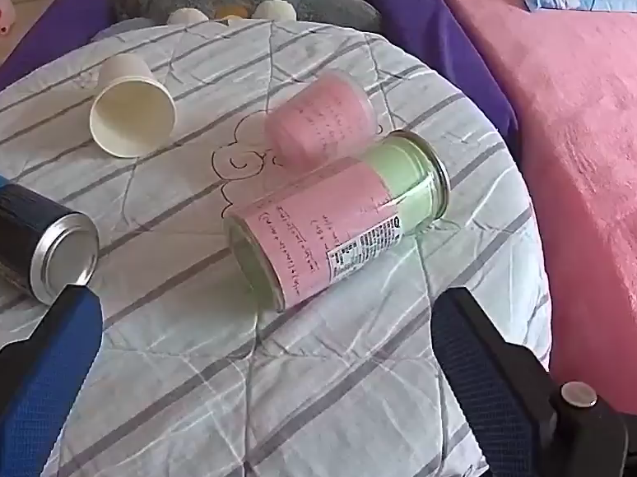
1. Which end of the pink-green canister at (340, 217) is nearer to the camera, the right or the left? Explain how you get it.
Ends: left (242, 275); right (437, 156)
Axis, right to left (right, down, forward): [-0.79, 0.48, -0.38]
Result: the left end
